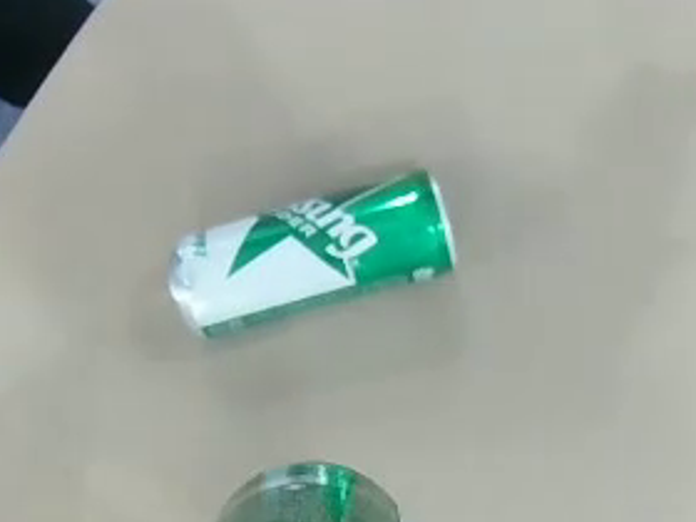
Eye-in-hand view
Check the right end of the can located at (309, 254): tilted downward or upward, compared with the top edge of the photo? Up.
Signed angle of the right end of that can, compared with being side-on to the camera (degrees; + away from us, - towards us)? -6
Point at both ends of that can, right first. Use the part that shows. (447, 219) and (171, 291)
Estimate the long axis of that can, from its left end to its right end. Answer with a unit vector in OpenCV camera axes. x=0.97, y=-0.25, z=-0.06
